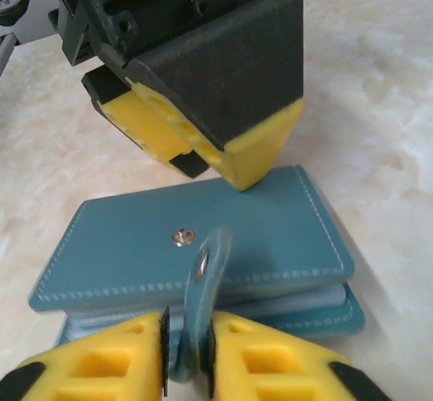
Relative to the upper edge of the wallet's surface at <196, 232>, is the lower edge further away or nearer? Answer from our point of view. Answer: nearer
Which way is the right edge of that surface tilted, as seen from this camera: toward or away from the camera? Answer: toward the camera
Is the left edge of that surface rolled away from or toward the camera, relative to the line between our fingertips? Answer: away from the camera
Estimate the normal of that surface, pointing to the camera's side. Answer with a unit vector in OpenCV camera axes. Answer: [-0.12, -0.79, -0.60]
